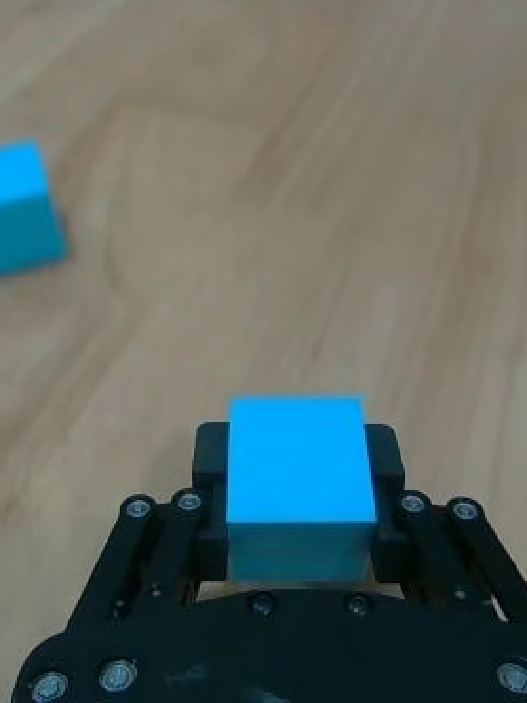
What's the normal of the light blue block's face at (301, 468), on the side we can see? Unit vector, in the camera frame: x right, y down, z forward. x=0.02, y=-0.67, z=-0.74
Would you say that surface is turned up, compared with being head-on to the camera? yep
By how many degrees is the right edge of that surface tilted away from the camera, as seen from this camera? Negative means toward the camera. 4
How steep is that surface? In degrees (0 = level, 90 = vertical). 4°
